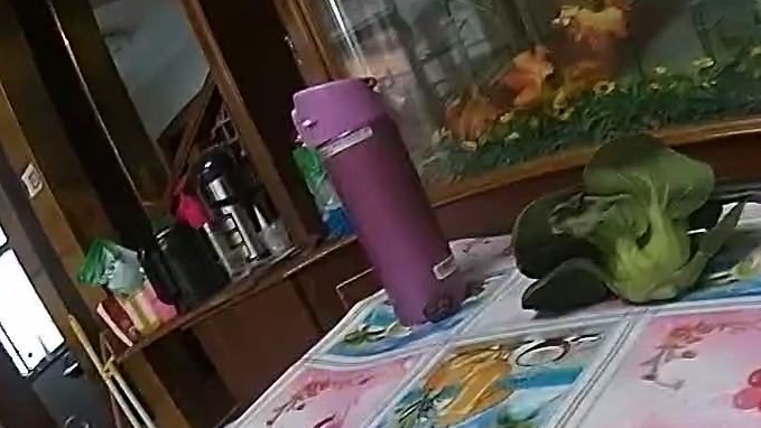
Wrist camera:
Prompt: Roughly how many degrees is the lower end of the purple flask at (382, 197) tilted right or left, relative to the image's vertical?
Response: 25 deg right

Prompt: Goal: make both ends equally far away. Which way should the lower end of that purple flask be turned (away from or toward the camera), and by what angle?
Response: Turn it 4 deg toward the camera

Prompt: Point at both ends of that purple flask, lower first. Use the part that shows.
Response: (440, 320) and (326, 76)

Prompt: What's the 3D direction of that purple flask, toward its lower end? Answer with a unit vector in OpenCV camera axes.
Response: x=0.43, y=0.90, z=0.09

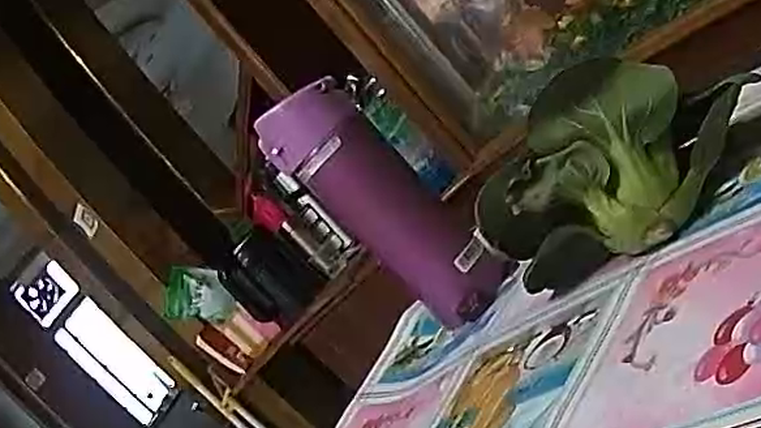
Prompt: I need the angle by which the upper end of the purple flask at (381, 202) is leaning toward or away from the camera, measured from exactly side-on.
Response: 2 deg toward

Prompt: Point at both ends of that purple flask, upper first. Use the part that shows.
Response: (281, 94) and (485, 311)

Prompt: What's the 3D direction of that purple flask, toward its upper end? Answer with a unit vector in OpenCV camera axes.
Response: x=-0.70, y=-0.71, z=-0.04

